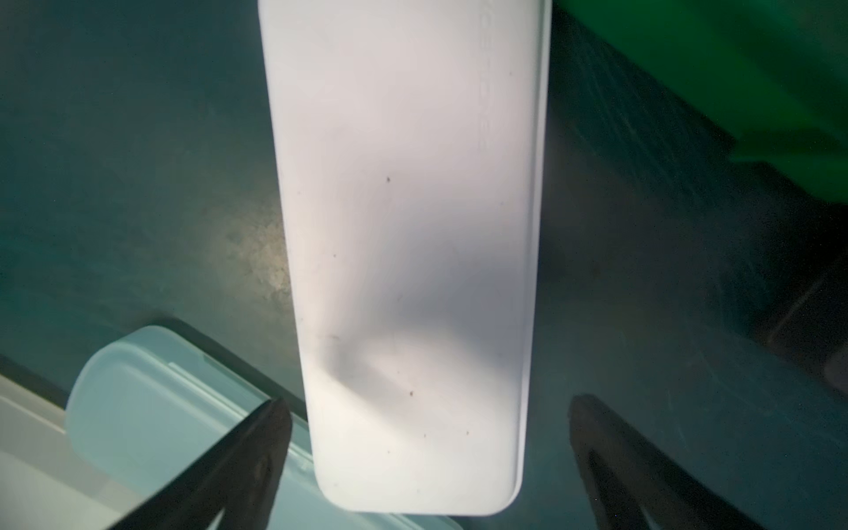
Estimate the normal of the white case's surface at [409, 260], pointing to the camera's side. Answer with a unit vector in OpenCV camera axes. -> [-0.06, 0.28, -0.96]
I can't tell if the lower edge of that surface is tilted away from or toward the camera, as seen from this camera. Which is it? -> away from the camera
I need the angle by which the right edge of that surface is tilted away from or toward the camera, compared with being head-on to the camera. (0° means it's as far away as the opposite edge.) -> 6° toward the camera
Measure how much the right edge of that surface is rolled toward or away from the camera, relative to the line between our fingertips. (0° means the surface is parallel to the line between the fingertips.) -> 3° toward the camera
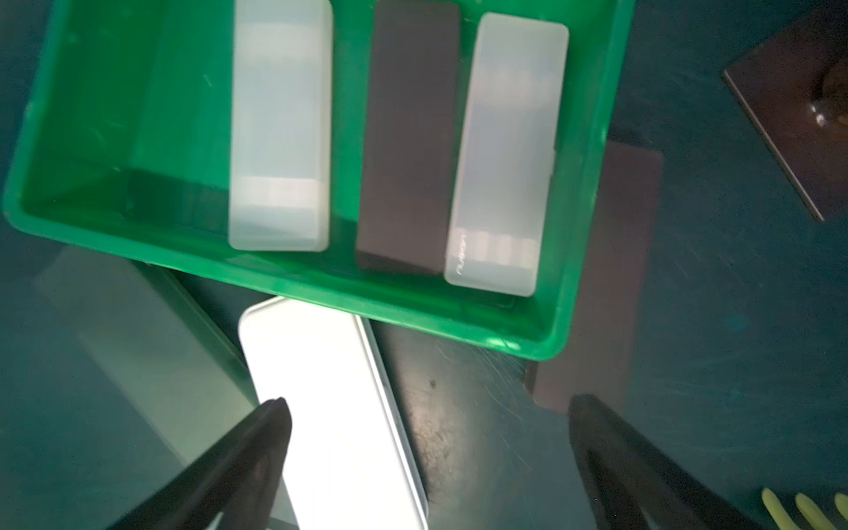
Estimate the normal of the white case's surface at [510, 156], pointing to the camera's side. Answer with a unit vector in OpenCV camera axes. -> [0.00, 0.02, -1.00]
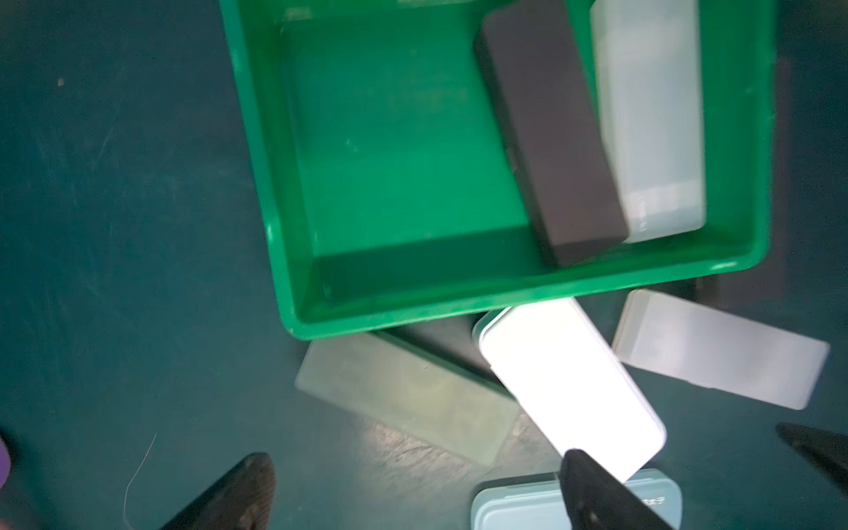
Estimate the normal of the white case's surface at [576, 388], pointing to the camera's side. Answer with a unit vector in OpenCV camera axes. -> [0.08, 0.10, -0.99]
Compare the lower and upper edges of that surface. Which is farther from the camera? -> the lower edge
